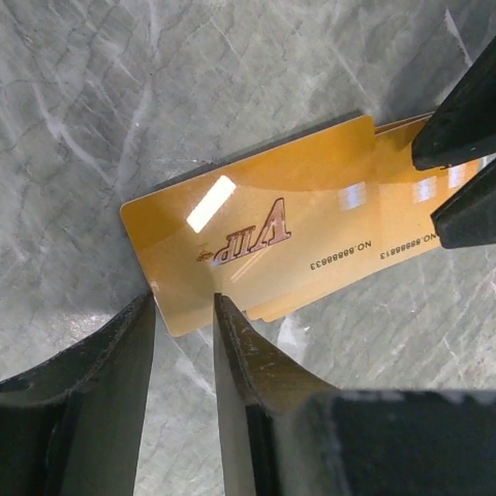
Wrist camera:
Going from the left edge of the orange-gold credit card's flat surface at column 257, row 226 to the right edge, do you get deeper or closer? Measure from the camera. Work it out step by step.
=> Normal (right, down, forward): (0.36, 0.41, -0.84)
Result: deeper
